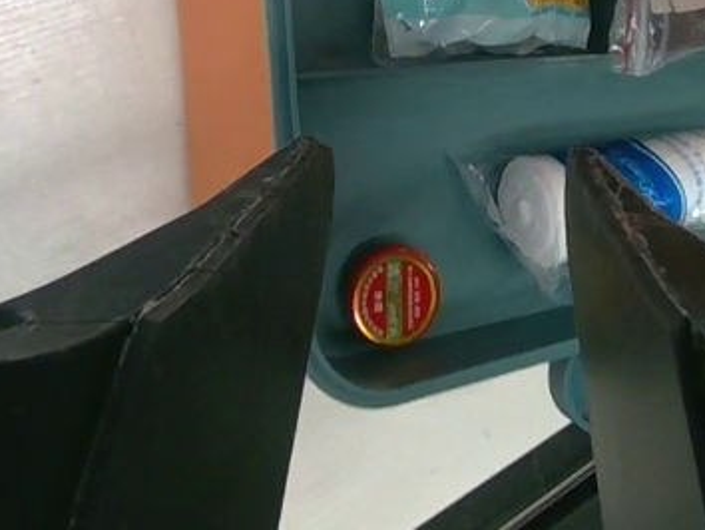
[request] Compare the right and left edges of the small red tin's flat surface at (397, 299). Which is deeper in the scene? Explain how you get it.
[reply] Normal (right, down, forward): x=0.42, y=0.09, z=-0.90
Result: right
